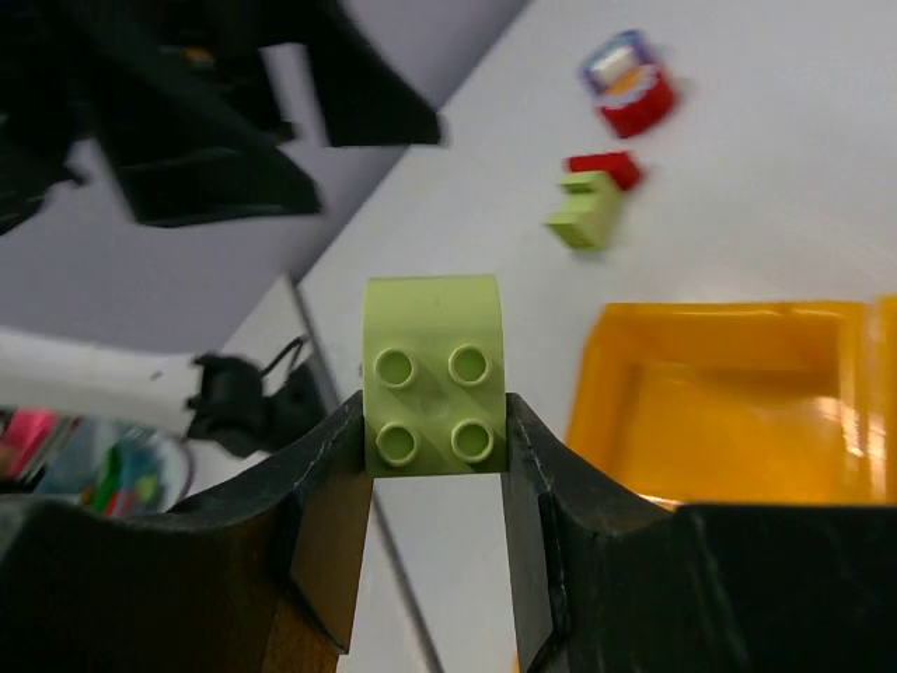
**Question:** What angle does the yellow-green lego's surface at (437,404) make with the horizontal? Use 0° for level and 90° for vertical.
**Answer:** 47°

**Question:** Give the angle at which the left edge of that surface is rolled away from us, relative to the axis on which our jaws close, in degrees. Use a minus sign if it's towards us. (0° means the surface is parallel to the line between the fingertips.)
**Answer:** -4

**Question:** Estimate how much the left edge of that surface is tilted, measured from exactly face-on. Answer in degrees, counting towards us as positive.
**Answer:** 1

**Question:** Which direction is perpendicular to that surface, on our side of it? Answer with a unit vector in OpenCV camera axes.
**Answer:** (0.03, -0.13, -0.99)

